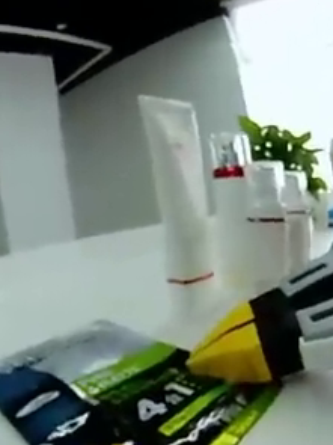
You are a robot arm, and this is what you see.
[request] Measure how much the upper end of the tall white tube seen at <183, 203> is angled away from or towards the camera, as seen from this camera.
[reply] 0°
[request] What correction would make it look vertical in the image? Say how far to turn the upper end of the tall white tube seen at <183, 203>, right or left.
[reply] Turn it 7° right
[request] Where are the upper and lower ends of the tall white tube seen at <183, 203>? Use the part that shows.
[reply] <164, 91> and <193, 317>
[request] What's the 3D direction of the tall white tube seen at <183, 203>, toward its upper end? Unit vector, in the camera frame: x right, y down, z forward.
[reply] [-0.11, -0.99, -0.05]
